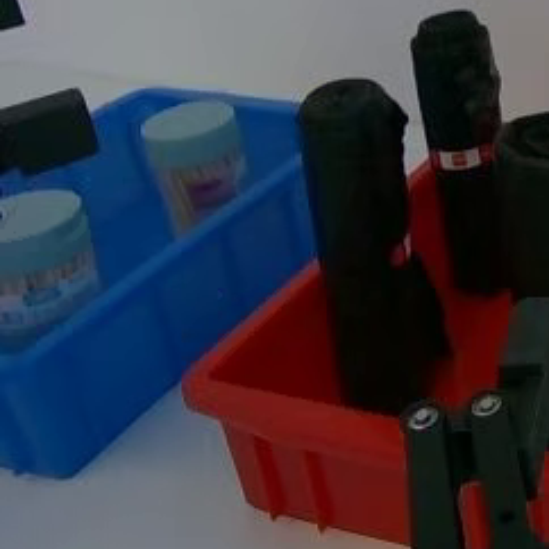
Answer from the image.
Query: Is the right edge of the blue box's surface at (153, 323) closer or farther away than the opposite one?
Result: farther away
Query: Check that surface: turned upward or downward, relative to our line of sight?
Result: down
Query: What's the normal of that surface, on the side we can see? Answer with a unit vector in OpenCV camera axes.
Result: (0.78, 0.26, -0.57)
